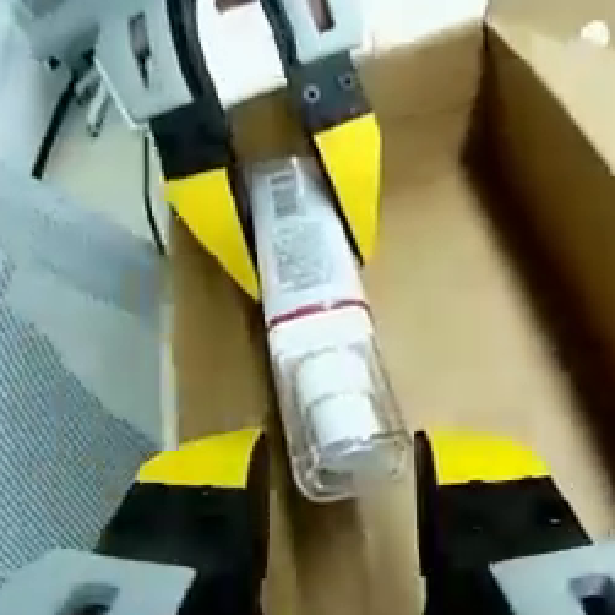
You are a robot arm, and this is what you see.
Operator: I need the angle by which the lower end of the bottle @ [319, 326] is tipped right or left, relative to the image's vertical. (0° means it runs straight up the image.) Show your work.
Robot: Ends: lower [363, 493]; upper [278, 158]
Result: right by 14°
